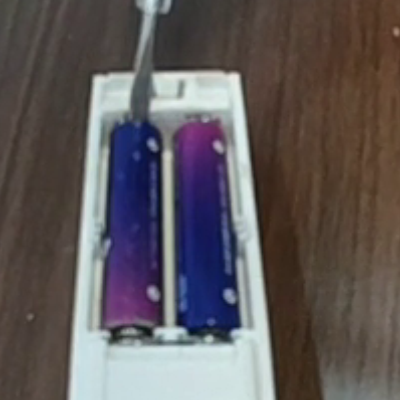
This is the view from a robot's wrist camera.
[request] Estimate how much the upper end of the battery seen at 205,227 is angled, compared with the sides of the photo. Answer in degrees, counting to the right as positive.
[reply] -4
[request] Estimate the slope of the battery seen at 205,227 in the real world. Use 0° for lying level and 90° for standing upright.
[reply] 5 degrees
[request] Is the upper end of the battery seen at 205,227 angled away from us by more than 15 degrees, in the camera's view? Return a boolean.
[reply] true
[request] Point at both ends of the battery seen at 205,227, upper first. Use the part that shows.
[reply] 197,120 and 212,335
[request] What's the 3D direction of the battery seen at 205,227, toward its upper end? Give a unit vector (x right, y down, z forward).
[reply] (-0.05, -0.78, 0.63)
